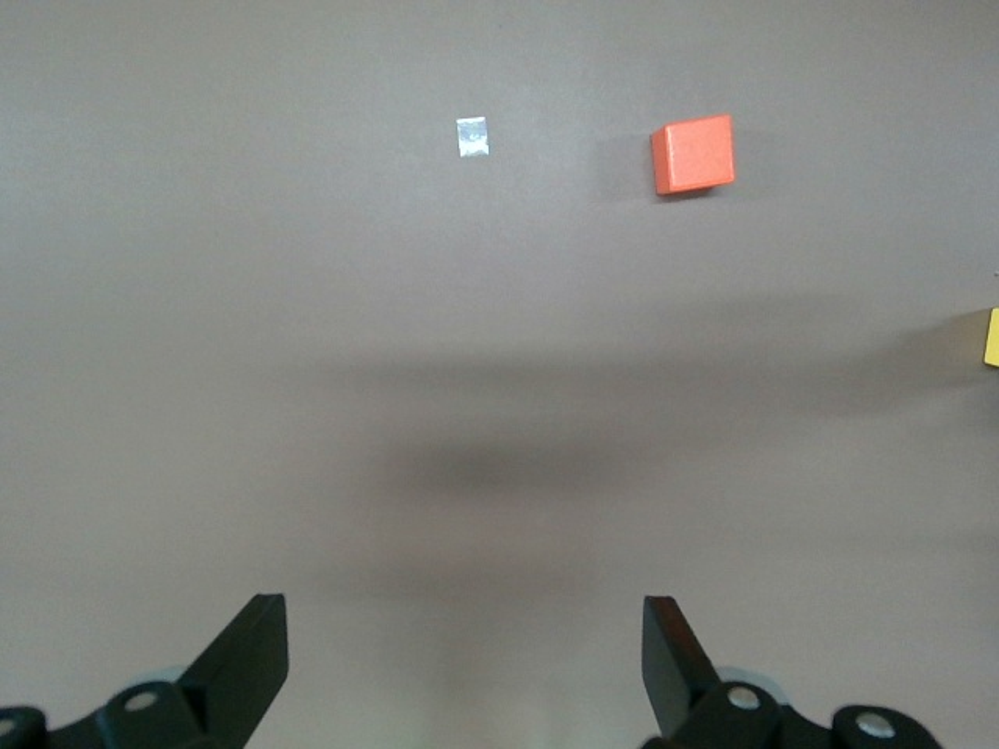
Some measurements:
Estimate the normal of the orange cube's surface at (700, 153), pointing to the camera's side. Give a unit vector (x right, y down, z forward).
(-0.07, 0.20, -0.98)
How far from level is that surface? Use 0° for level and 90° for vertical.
3 degrees.
